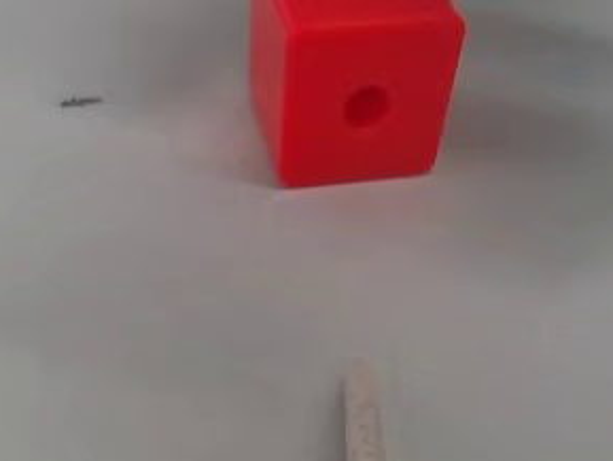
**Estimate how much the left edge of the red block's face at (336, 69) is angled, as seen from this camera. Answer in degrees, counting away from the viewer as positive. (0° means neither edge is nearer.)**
-14

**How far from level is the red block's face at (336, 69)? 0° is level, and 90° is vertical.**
84°

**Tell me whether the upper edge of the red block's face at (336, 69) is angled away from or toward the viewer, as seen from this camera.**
toward

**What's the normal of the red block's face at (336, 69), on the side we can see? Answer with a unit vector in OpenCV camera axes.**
[0.19, 0.58, -0.79]

